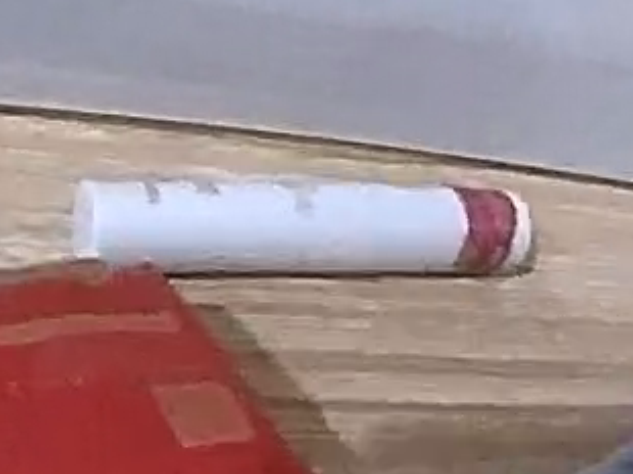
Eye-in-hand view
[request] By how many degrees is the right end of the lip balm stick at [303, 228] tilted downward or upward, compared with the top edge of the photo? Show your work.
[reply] Ends: right [532, 235]; left [74, 224]
Result: downward by 1 degree
